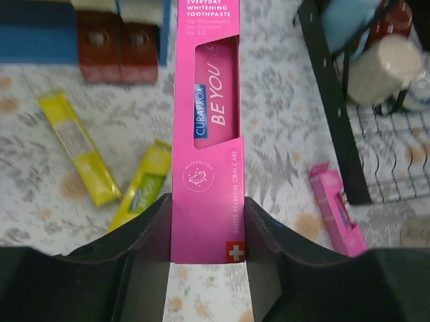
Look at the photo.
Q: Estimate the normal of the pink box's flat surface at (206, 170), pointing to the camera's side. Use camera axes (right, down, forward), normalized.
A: (0.04, -0.21, -0.98)
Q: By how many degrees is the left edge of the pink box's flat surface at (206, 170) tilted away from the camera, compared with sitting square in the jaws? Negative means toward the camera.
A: -2
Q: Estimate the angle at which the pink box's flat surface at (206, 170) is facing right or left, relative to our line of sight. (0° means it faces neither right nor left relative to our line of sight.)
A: 1° right.
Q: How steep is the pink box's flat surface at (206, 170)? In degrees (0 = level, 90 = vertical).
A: 10°.
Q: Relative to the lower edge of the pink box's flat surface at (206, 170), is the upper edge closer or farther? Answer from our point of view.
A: Farther.
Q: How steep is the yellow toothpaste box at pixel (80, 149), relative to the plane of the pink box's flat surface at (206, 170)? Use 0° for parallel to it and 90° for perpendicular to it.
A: 3°.
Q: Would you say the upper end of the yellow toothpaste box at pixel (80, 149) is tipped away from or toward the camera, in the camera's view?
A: Away.
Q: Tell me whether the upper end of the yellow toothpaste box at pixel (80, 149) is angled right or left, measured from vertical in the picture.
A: Left.
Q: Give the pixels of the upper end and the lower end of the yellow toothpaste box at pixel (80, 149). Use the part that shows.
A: (47, 91) and (111, 201)
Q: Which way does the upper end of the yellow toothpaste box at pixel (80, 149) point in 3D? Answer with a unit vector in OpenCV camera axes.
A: (-0.54, -0.84, 0.11)
